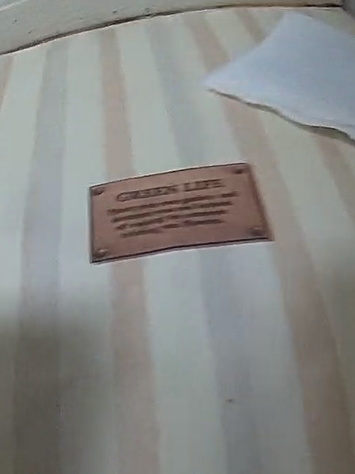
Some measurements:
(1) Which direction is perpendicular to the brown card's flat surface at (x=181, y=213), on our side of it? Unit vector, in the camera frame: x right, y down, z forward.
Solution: (-0.13, -0.63, -0.76)
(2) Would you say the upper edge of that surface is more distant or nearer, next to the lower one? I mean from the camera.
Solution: more distant
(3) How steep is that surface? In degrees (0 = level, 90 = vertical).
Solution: 0°
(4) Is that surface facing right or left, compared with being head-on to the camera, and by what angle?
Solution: left by 10°
